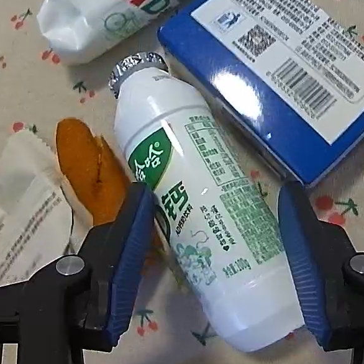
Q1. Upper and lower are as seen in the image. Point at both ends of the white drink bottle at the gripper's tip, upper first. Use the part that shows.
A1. <132, 55> and <279, 340>

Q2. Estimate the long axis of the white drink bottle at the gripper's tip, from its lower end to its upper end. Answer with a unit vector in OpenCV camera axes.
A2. (-0.41, -0.85, 0.33)

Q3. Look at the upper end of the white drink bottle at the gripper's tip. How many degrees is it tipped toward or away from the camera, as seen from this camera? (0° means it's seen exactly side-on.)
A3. 19° away

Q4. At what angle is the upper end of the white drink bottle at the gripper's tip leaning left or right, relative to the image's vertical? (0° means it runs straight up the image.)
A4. 27° left

